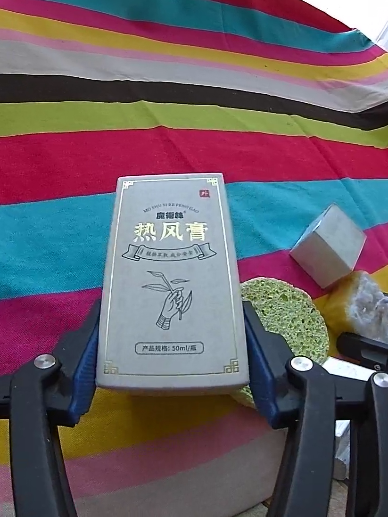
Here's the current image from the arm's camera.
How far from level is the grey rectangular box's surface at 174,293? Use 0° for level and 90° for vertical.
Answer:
19°.
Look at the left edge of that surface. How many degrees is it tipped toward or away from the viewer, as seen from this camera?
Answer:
4° away.
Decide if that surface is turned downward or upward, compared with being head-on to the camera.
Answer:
Up.
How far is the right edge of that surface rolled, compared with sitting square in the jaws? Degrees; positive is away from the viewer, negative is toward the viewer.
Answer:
-5
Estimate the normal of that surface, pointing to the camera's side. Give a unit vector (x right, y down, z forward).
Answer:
x=0.00, y=-0.53, z=-0.85
